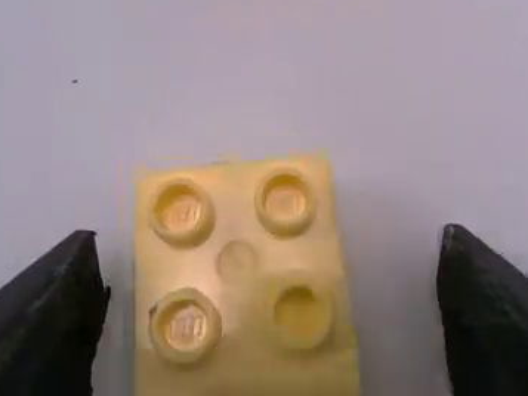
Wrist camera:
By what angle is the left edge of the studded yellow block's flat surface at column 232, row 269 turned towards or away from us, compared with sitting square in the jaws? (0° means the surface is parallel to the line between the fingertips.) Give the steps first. Normal (right, down, forward): (0.01, -0.17, -0.99)
Line between the fingertips: (1.00, -0.01, -0.02)
Result: towards by 2 degrees
